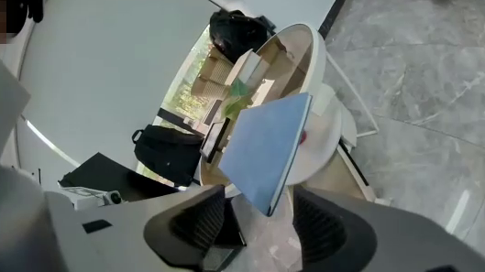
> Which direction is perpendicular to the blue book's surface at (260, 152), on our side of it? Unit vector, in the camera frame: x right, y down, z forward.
x=-0.83, y=-0.40, z=-0.38
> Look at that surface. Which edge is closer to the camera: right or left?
the right edge
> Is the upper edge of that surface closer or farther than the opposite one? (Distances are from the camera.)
farther
